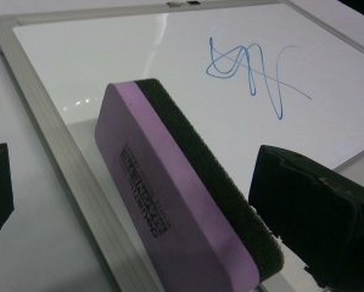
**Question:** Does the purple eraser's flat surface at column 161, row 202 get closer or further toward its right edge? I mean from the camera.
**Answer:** closer

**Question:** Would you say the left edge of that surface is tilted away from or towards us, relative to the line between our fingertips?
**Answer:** away from us

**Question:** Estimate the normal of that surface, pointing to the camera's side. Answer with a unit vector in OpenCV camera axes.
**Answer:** [-0.73, 0.15, -0.67]

